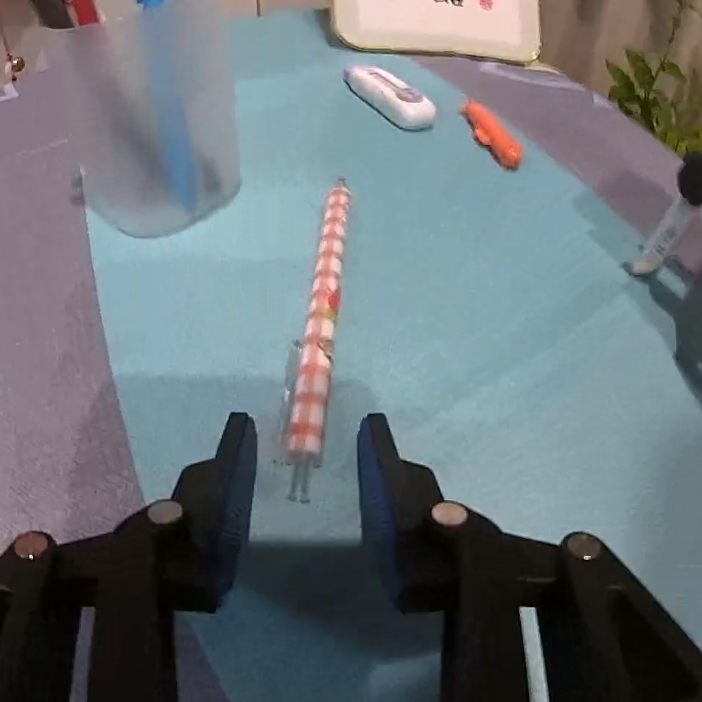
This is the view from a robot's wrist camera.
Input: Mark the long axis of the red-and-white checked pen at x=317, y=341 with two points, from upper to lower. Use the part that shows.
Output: x=340, y=181 and x=293, y=501
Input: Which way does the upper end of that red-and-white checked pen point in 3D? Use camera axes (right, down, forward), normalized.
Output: x=0.07, y=-0.82, z=0.56
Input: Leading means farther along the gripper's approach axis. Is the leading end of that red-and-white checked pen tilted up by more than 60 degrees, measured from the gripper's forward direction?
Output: nope
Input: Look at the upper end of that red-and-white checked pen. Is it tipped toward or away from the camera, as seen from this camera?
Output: away from the camera
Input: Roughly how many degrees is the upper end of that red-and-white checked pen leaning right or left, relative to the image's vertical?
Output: 8 degrees right
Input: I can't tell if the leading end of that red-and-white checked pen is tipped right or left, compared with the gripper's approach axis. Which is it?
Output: right
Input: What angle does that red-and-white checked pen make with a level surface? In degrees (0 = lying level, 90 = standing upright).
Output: 0 degrees
